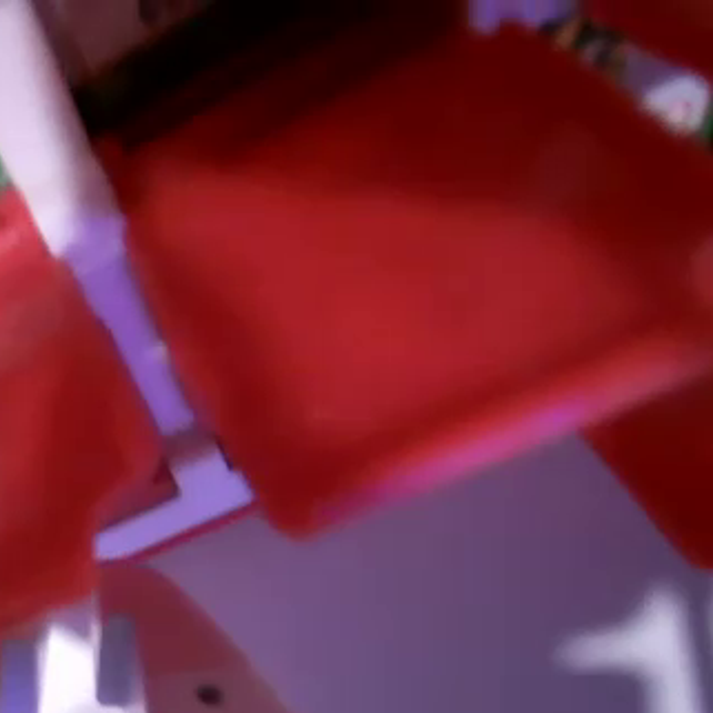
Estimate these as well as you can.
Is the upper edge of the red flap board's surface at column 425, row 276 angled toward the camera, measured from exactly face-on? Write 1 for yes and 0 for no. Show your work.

Normal (right, down, forward): x=-0.11, y=-0.61, z=-0.78
Result: 0

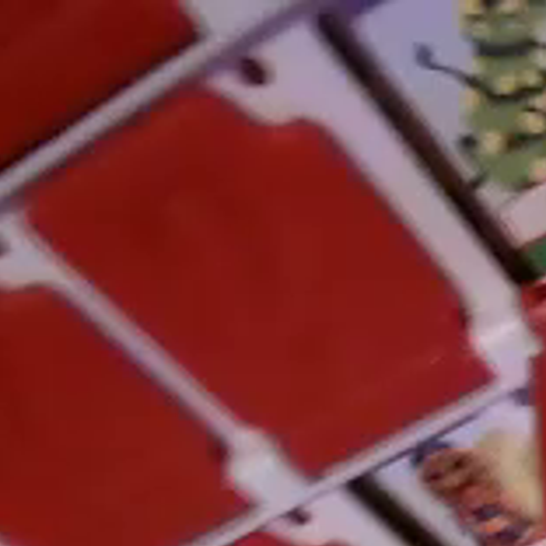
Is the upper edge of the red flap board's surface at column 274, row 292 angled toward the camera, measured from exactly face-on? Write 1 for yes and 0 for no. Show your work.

Normal (right, down, forward): x=-0.09, y=0.48, z=-0.88
Result: 1

